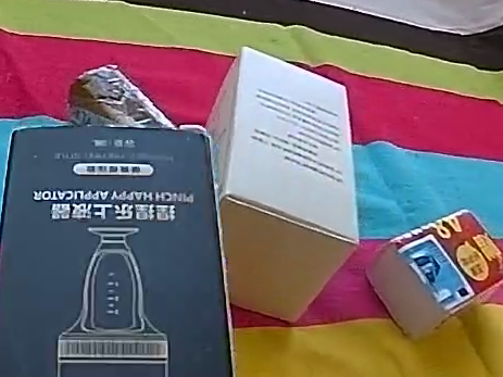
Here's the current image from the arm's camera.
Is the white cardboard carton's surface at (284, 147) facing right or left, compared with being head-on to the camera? right
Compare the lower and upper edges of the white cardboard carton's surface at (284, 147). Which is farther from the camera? upper
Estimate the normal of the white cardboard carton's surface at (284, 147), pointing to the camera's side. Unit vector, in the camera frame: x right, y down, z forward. (0.39, -0.66, -0.64)
